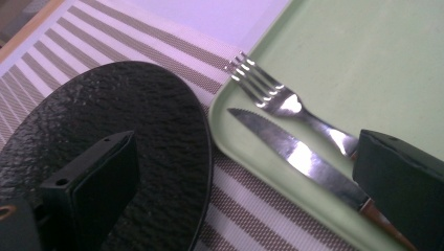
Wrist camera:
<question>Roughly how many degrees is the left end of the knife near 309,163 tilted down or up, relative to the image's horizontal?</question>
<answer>38° up</answer>
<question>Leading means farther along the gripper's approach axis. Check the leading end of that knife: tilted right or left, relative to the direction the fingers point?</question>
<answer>Left</answer>
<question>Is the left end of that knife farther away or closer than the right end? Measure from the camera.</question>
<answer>Farther away</answer>
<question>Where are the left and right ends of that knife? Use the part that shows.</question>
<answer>232,104 and 417,246</answer>
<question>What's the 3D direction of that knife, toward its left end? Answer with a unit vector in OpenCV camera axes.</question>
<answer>x=-0.66, y=-0.57, z=0.48</answer>
